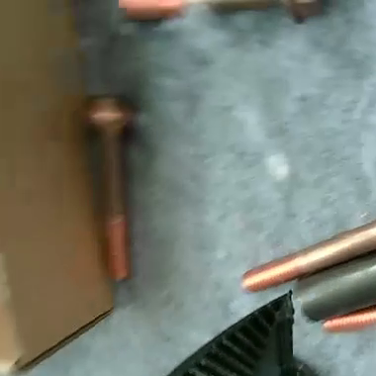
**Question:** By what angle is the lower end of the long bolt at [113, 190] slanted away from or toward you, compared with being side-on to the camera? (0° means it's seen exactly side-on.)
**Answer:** 19° away

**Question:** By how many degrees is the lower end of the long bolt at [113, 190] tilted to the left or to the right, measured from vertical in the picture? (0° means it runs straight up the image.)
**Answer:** 3° right

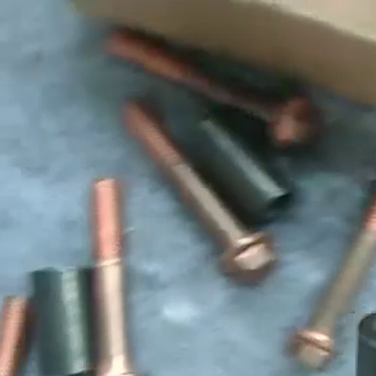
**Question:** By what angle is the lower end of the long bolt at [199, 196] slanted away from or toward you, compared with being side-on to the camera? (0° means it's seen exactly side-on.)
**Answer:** 32° toward

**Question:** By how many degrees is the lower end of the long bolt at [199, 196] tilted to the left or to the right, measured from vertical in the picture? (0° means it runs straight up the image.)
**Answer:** 39° right

